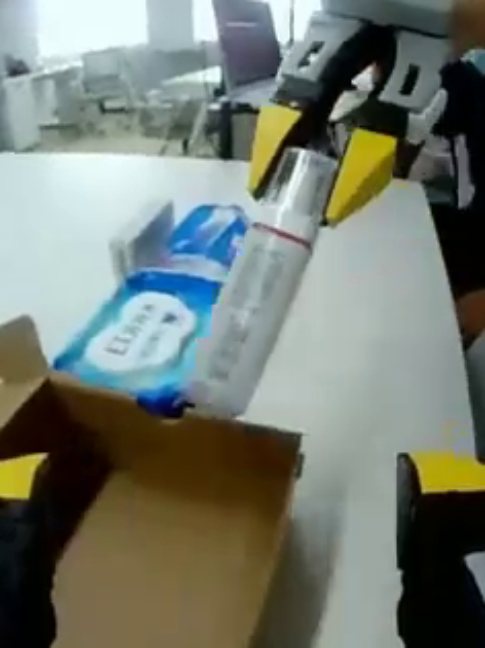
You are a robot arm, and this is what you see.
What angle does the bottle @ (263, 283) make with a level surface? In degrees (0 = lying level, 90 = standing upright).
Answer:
50 deg.
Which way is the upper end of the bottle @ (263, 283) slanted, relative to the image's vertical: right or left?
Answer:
Right.
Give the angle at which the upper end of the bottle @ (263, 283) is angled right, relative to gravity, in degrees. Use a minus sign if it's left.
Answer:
23
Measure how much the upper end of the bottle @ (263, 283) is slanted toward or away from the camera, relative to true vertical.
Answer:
Away from the camera by 35 deg.
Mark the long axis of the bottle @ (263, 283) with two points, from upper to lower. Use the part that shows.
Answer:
(312, 152) and (210, 413)
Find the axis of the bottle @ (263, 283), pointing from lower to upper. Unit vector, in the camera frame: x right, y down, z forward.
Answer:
[0.37, -0.93, -0.07]
